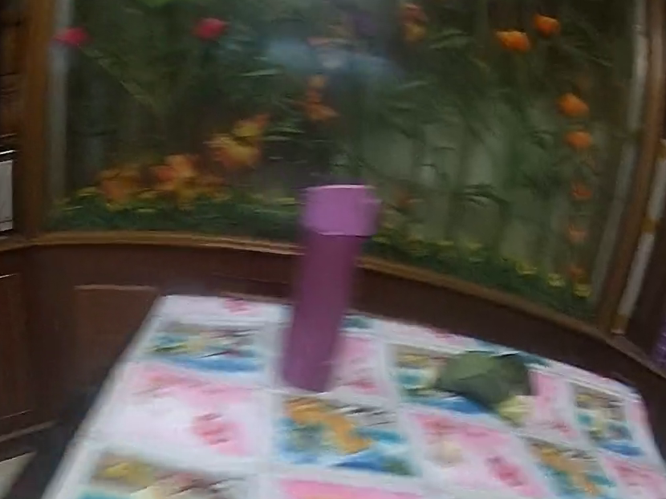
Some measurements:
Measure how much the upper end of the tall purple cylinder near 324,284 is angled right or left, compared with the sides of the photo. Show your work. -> Ends: upper 343,180; lower 302,390
Result: Right by 11°.
